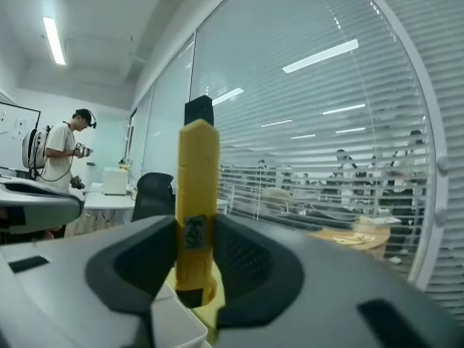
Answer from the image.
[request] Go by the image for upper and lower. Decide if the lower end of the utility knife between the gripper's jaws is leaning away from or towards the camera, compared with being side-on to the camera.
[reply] away from the camera
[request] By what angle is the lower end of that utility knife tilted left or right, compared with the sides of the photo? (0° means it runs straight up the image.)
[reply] 2° left
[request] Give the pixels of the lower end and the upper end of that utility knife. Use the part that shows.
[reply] (191,307) and (200,96)
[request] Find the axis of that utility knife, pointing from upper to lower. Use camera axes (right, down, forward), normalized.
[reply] x=-0.05, y=0.99, z=0.13
